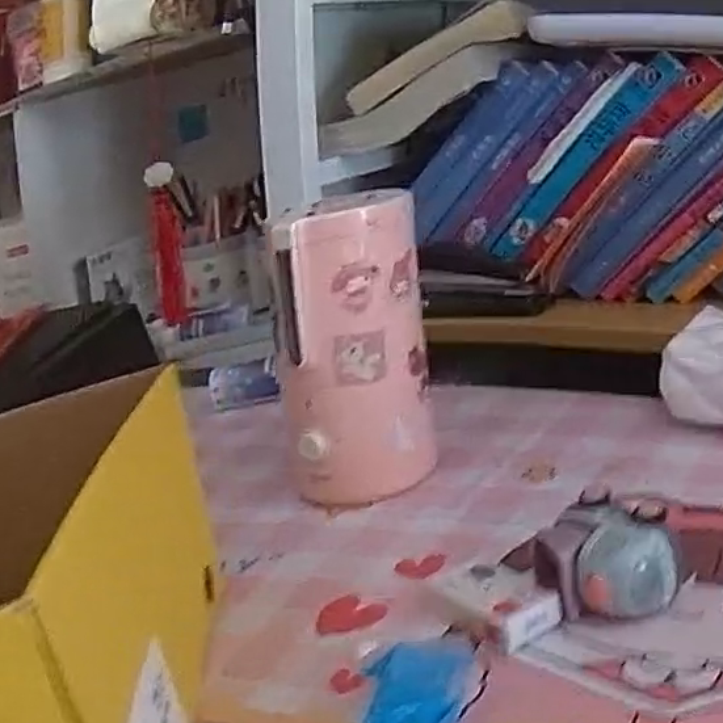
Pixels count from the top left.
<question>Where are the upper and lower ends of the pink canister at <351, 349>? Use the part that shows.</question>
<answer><343, 196> and <367, 503></answer>
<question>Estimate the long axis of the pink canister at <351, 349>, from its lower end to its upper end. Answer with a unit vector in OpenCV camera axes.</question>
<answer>(-0.12, -0.96, -0.26)</answer>
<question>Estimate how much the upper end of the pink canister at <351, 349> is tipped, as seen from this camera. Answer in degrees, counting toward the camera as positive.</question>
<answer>15</answer>
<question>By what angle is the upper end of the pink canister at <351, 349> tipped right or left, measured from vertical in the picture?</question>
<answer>4° left.</answer>
